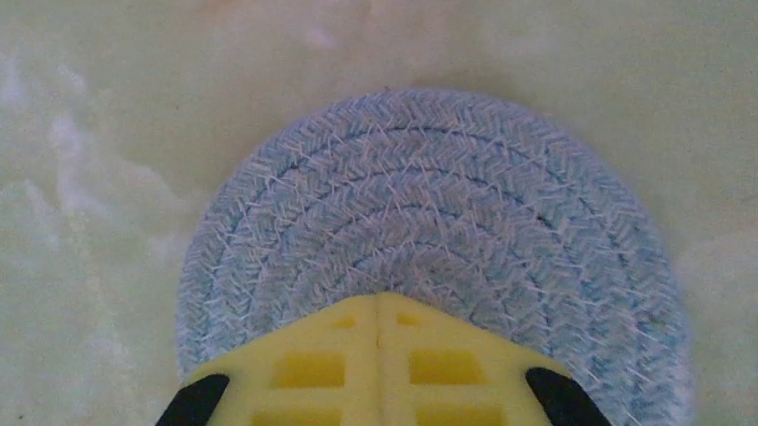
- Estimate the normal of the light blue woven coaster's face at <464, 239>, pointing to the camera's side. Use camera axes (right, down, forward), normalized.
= x=-0.14, y=0.20, z=-0.97
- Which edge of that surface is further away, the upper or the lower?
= lower
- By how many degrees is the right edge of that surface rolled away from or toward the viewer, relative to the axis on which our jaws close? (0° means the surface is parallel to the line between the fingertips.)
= toward by 9 degrees
